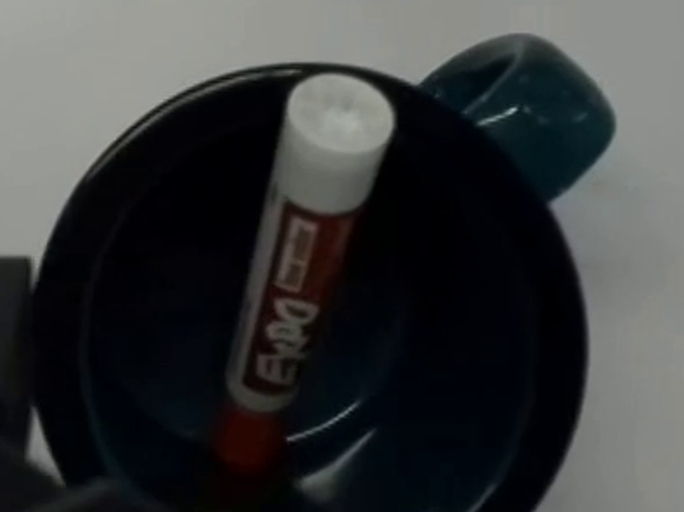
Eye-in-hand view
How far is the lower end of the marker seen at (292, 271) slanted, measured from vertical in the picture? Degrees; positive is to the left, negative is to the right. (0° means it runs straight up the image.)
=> 15
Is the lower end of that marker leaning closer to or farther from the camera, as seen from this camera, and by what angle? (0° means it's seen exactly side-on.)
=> 52° farther from the camera
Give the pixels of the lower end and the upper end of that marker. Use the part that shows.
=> (237, 471) and (347, 75)
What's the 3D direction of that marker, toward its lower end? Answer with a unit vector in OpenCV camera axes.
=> [-0.20, 0.62, 0.76]
